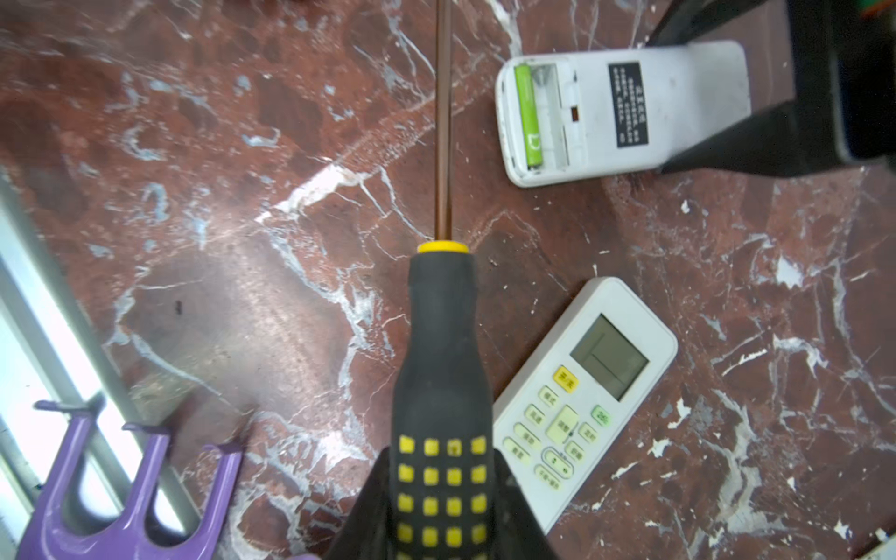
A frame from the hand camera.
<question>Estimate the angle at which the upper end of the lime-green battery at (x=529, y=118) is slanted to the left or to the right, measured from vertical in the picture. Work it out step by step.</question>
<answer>Ends: upper (x=521, y=64); lower (x=536, y=167)
Result: To the left by 8 degrees.</answer>
